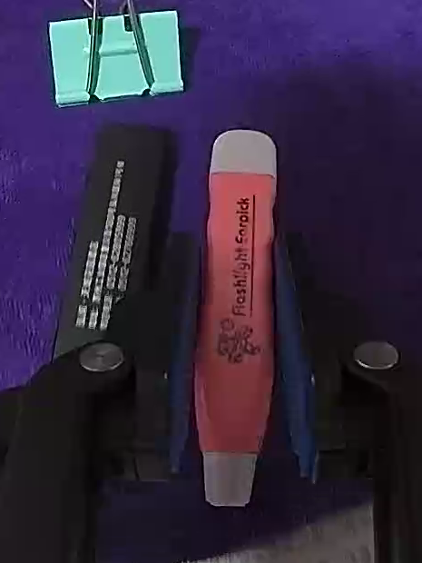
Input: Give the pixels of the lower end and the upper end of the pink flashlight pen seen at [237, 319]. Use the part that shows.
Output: [226, 506] and [247, 130]
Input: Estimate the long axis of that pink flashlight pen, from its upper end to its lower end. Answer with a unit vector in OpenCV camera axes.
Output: [-0.07, 0.98, -0.21]
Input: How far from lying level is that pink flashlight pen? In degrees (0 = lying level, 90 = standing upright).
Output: 4°
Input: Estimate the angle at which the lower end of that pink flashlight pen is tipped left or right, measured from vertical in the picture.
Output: 3° left
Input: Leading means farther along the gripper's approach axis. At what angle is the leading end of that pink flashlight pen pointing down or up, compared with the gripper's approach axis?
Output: 45° up
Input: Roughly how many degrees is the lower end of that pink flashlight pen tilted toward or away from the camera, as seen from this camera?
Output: 9° toward the camera
